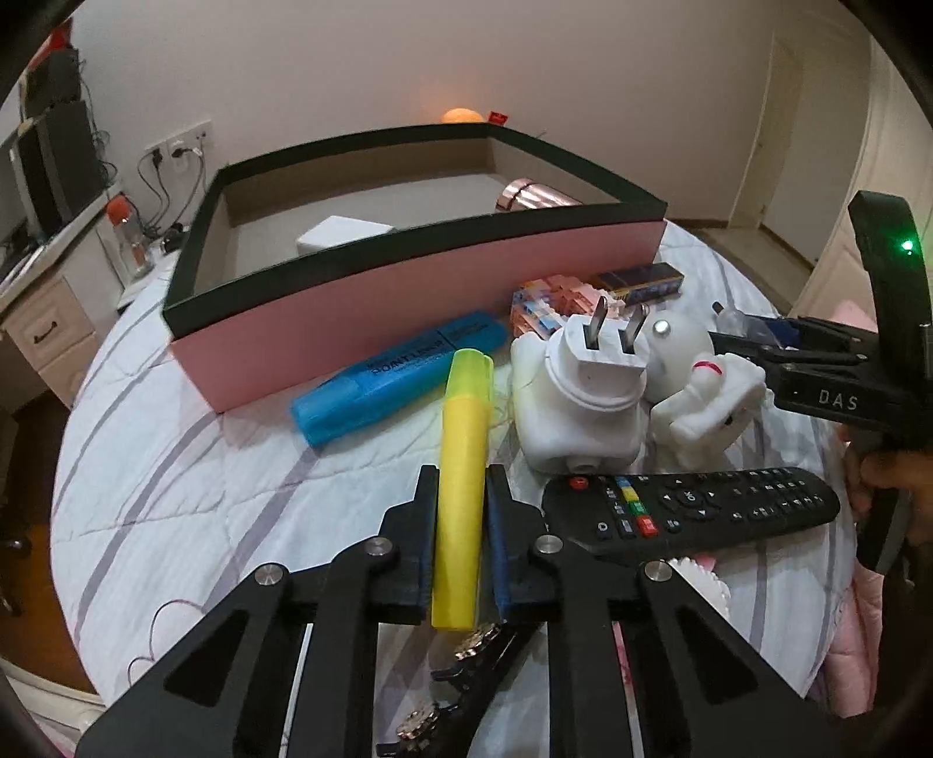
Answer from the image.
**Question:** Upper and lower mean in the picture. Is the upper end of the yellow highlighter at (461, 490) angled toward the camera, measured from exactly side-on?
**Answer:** No.

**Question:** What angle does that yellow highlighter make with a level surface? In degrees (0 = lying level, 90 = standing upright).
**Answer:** 4 deg.

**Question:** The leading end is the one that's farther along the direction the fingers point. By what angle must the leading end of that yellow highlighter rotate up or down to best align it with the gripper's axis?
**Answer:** Turn it 40 deg down.

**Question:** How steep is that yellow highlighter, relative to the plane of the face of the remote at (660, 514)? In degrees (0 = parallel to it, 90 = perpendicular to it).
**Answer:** 36 deg.

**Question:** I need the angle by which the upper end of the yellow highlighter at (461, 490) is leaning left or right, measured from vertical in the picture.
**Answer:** 3 deg right.

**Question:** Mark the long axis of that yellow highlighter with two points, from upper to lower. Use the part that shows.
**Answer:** (468, 348) and (452, 630)

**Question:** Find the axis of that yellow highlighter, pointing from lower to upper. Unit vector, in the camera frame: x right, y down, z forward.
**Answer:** [0.04, -0.81, 0.58]

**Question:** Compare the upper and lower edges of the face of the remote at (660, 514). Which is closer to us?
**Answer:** Lower.

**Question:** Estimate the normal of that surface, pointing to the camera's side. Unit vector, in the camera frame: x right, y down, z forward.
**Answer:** [0.05, -0.95, -0.31]

